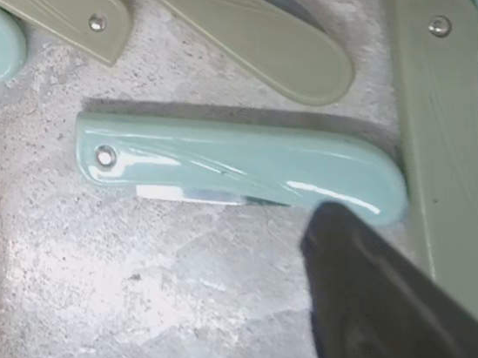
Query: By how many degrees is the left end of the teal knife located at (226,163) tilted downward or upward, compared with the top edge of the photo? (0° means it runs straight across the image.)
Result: Up by 5°.
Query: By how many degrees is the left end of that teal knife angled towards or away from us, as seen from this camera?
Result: Away by 1°.
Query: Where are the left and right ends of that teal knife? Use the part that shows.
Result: (74,149) and (404,180)
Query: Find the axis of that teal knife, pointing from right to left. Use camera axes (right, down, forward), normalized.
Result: x=-1.00, y=-0.02, z=-0.01
